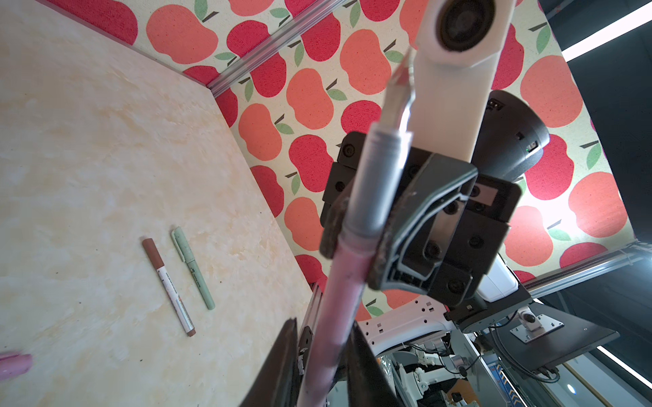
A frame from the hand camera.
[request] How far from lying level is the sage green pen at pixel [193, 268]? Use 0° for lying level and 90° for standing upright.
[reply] 1 degree
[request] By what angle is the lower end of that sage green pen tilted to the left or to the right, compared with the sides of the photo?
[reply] 26 degrees right
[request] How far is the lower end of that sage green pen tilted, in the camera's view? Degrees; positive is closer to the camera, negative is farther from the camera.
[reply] -2
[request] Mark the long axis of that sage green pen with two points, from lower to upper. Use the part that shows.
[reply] [212, 308] and [174, 228]
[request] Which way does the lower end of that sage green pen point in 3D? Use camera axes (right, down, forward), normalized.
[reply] [0.44, 0.90, 0.05]
